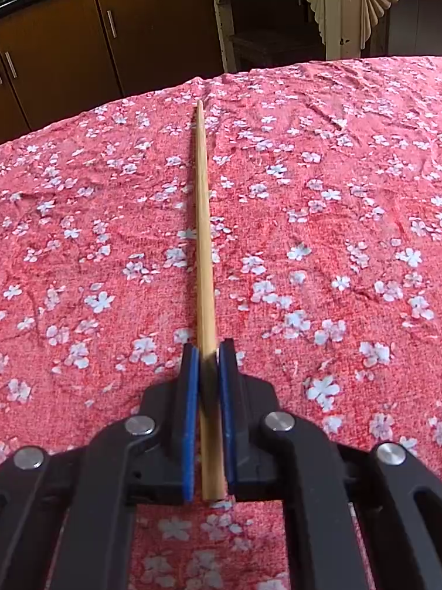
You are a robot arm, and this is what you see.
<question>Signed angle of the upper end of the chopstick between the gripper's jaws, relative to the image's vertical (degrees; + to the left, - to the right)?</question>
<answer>2</answer>
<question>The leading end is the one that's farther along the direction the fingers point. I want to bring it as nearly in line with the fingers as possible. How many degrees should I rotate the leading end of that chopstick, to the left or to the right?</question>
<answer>Turn it 3° to the right.</answer>
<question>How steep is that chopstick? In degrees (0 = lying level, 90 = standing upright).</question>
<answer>1°.</answer>
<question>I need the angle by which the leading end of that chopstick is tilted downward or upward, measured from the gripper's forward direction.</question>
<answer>36° upward.</answer>
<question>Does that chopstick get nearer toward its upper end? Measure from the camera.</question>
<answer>No.</answer>
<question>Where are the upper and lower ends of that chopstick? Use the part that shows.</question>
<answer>[199, 99] and [213, 500]</answer>
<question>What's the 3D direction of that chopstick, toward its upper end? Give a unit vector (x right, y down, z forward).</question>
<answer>[-0.06, -0.82, 0.57]</answer>
